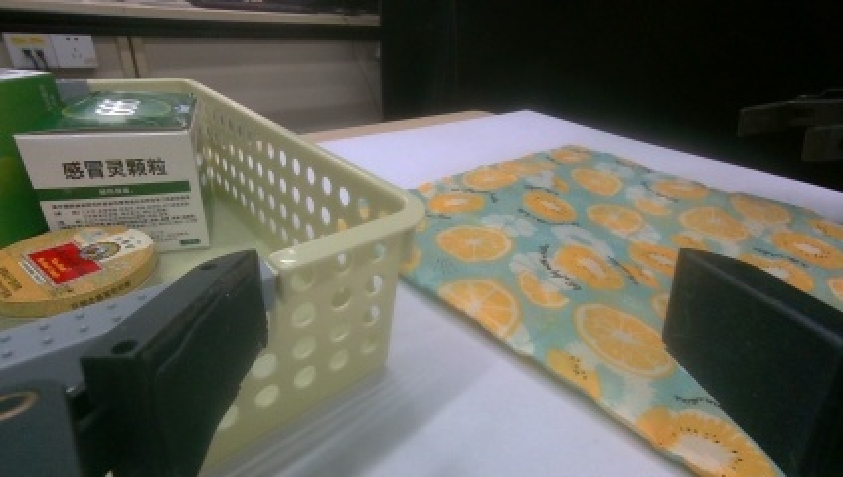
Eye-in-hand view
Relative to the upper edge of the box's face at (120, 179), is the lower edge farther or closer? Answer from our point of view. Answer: Farther
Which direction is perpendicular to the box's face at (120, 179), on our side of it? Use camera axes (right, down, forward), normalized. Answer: (0.39, 0.47, -0.80)
